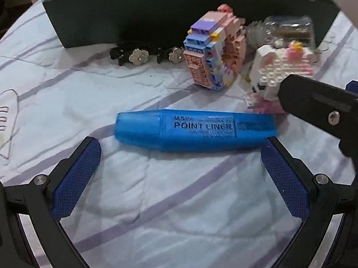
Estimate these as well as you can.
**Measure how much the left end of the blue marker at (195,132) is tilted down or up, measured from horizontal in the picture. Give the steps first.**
Ends: left (115,127); right (276,131)
Result: 1 degree up.

